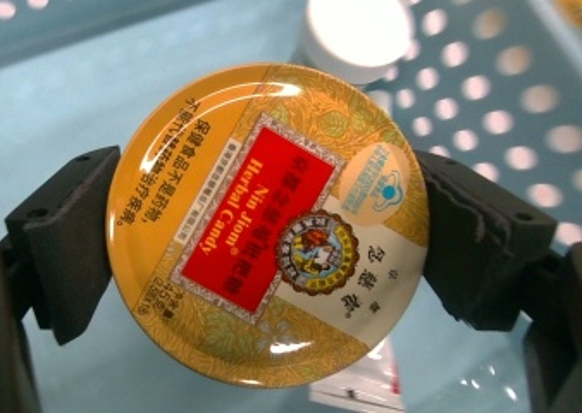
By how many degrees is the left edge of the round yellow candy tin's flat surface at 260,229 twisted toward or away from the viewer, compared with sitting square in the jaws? 1 deg toward
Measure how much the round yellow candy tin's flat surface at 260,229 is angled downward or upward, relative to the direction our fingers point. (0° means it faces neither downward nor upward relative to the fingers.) 19 deg up
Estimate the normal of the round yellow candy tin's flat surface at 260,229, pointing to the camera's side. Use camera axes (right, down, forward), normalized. (0.17, -0.03, -0.99)
